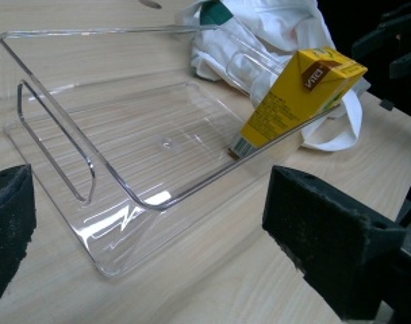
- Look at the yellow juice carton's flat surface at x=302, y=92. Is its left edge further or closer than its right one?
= further
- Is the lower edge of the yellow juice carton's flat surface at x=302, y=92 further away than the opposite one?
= yep
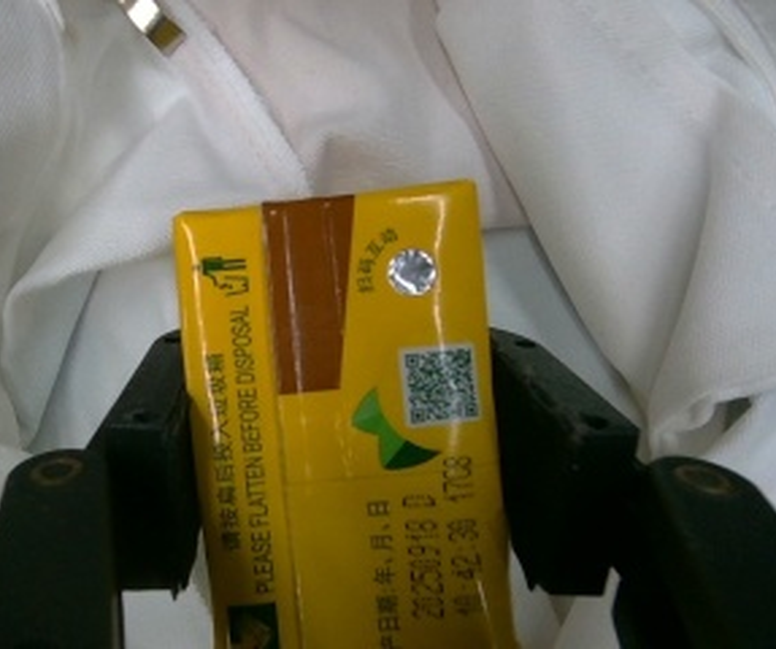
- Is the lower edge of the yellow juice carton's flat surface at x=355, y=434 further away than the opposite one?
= yep
